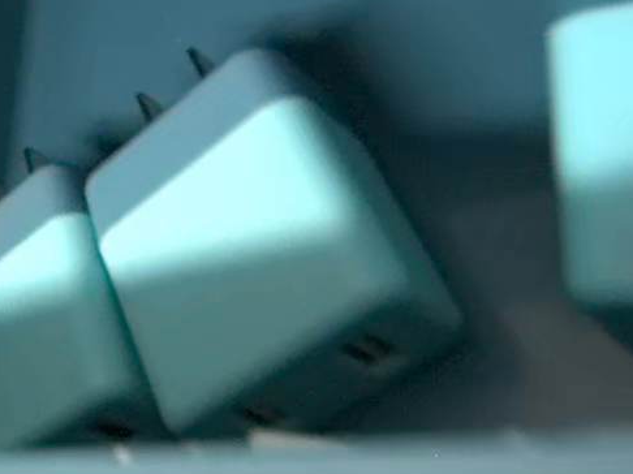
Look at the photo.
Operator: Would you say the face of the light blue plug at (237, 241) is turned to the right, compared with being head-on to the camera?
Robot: no
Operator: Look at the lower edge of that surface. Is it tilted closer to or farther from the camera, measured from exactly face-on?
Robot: closer
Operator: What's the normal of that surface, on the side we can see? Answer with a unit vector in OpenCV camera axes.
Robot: (-0.42, -0.16, -0.89)
